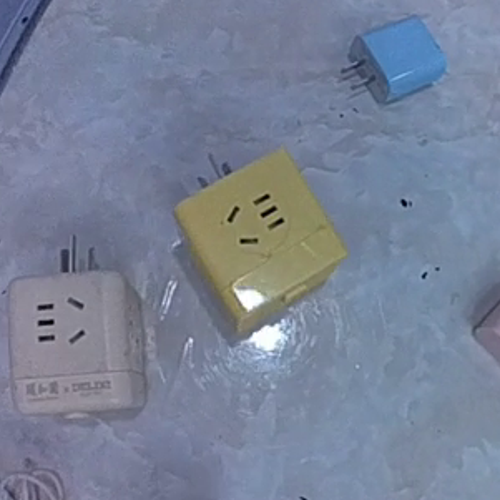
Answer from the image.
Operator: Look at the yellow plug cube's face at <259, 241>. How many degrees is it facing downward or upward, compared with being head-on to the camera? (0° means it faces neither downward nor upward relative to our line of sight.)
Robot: Up by 16°
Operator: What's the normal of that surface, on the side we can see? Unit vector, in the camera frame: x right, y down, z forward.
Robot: (0.03, -0.26, -0.97)
